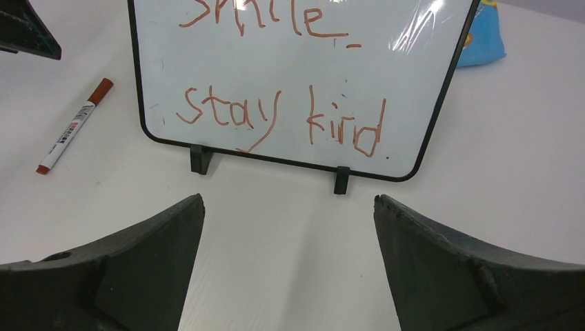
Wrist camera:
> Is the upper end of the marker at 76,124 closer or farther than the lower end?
farther
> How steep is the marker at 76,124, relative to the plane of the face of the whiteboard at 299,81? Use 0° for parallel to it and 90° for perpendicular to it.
53 deg
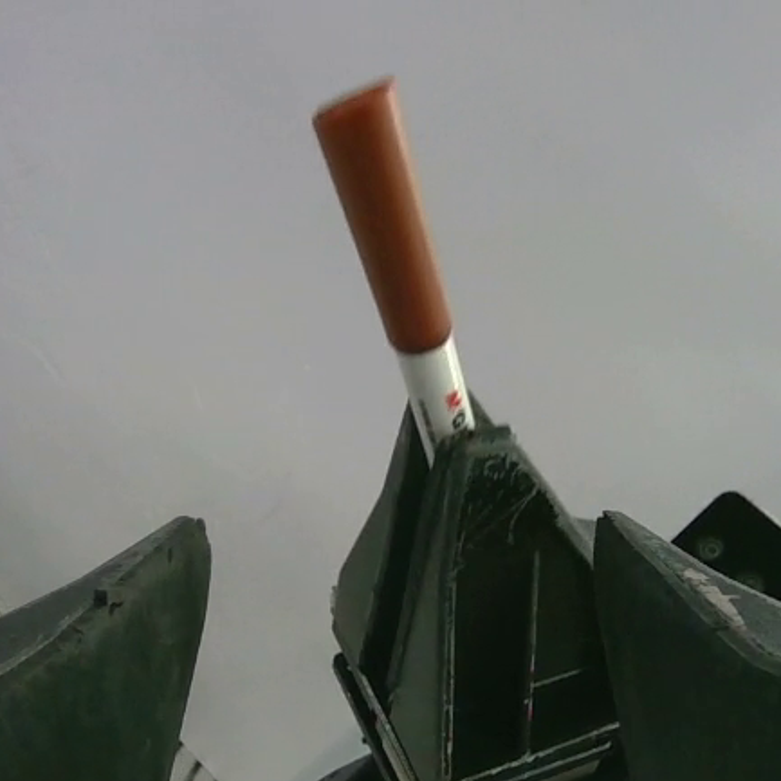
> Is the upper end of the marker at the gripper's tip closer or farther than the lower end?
closer
